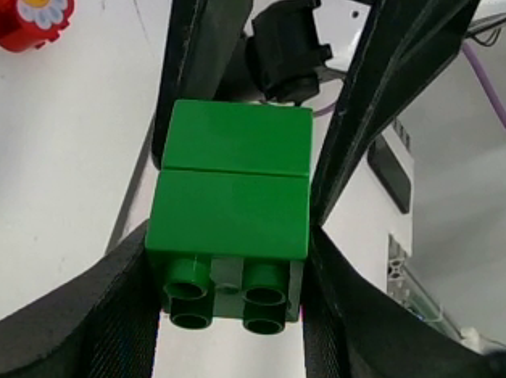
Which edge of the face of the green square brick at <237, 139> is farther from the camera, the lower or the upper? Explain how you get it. Normal (right, down, forward): x=0.01, y=-0.54, z=-0.84
Result: Upper
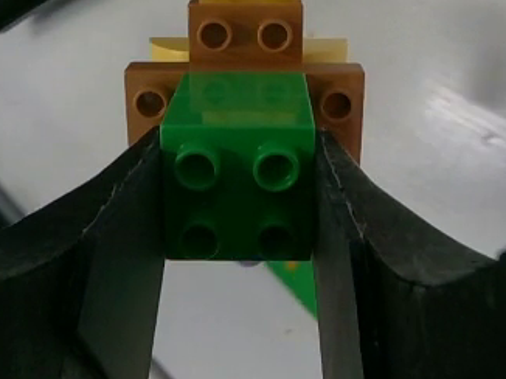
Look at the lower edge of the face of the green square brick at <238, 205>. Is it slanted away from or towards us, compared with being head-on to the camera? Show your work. Normal (right, down, forward): x=-0.01, y=0.37, z=-0.93
Result: Away
